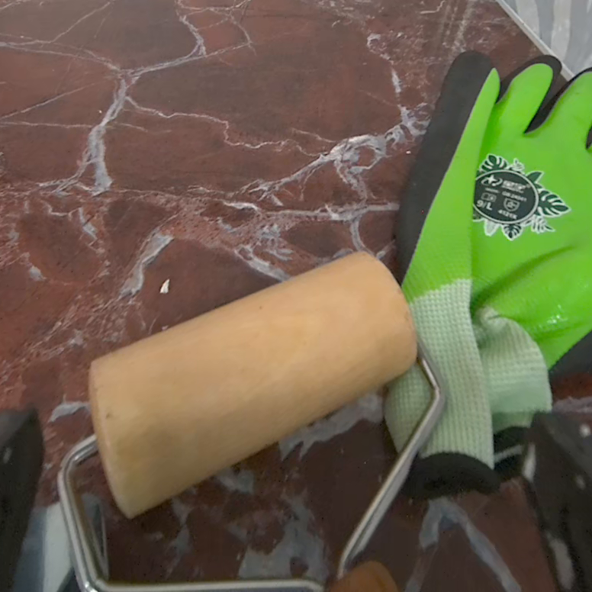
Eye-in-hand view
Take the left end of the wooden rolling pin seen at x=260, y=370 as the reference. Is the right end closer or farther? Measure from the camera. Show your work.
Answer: Ends: right x=402, y=295; left x=98, y=453
Axis, left to right (right, down, forward): x=0.88, y=-0.38, z=0.28
Result: Farther
